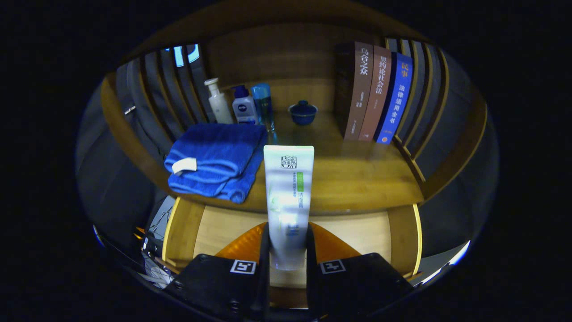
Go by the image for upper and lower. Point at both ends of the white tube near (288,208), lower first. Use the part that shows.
(289,270) and (288,145)

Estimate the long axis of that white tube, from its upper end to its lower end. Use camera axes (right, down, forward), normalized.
[0.01, 1.00, 0.03]

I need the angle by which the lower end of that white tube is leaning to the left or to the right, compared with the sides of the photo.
0 degrees.

